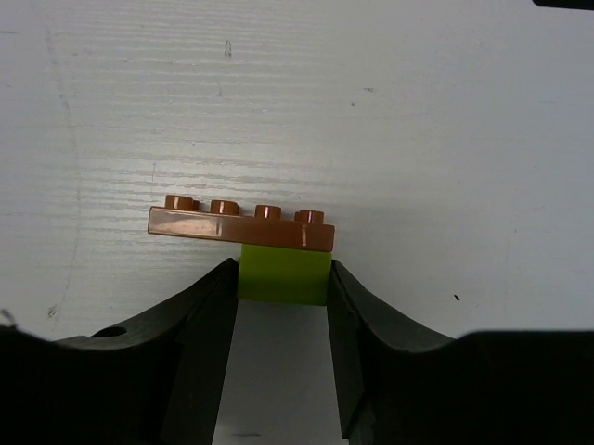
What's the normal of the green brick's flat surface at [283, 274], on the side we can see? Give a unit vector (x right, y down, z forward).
x=0.07, y=0.03, z=-1.00
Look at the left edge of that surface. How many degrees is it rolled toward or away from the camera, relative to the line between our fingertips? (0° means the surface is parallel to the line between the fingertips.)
4° toward
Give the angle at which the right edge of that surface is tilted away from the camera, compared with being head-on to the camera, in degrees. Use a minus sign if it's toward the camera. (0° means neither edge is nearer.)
2
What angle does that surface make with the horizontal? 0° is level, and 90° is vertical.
3°
